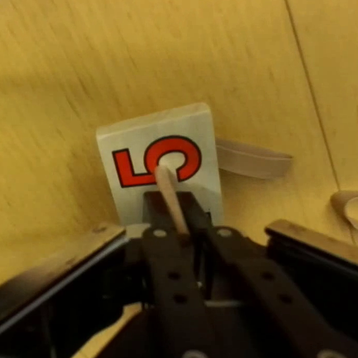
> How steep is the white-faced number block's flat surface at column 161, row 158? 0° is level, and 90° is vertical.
3 deg
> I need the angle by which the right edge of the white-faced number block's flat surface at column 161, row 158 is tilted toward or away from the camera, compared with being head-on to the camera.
7 deg away
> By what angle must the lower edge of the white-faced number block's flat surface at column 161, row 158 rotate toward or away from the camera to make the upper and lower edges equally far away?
turn it 27 deg toward the camera
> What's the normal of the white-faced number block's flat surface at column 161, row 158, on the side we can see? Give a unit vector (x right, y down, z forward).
[0.15, 0.50, -0.85]
